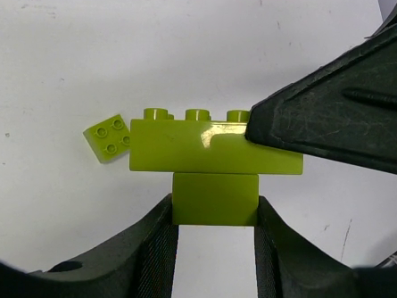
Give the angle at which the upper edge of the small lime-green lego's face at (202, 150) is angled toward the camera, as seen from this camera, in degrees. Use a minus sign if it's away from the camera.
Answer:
1
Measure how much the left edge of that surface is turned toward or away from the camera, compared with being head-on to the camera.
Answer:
1 deg away
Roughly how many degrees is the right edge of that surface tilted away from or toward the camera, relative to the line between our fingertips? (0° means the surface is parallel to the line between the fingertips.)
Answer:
4 deg away
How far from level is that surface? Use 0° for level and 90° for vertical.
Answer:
32 deg
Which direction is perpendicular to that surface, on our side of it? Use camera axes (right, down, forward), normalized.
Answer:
x=-0.03, y=0.02, z=-1.00
